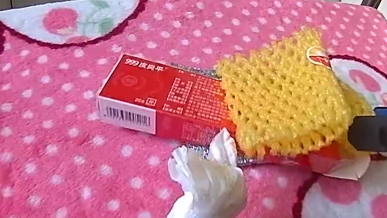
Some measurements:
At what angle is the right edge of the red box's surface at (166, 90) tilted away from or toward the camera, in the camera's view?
away by 6°
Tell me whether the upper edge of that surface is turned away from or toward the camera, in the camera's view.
away
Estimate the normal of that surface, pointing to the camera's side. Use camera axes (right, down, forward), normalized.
(0.13, -0.69, -0.72)
